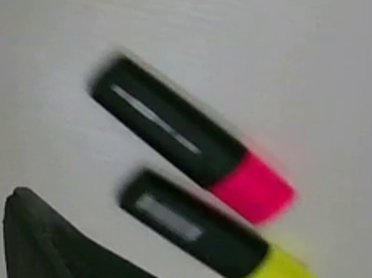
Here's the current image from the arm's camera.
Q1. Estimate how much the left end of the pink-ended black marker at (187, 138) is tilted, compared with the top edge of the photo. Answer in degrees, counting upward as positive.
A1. 39

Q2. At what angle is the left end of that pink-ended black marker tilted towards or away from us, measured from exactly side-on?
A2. Towards by 22 degrees

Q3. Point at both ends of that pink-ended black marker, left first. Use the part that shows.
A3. (103, 69) and (280, 213)

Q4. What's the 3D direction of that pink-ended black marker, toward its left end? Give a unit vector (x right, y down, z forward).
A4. x=-0.70, y=-0.61, z=-0.37

